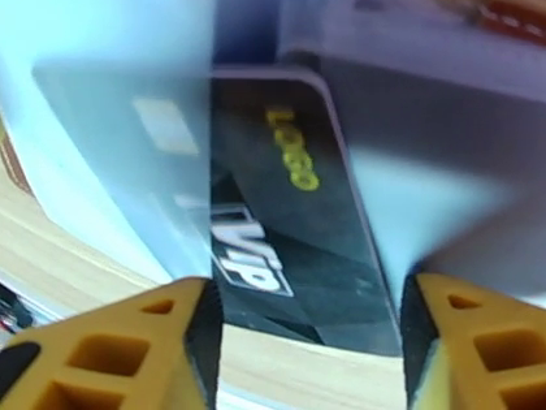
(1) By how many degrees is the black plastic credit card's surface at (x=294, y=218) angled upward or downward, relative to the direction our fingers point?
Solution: downward by 6 deg
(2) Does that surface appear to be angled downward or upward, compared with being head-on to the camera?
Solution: downward
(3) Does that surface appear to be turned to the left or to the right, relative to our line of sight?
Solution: to the left
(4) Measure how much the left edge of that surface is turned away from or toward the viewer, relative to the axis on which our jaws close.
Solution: away from the viewer by 16 deg
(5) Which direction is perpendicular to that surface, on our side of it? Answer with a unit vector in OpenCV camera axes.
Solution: x=-0.31, y=0.76, z=-0.57
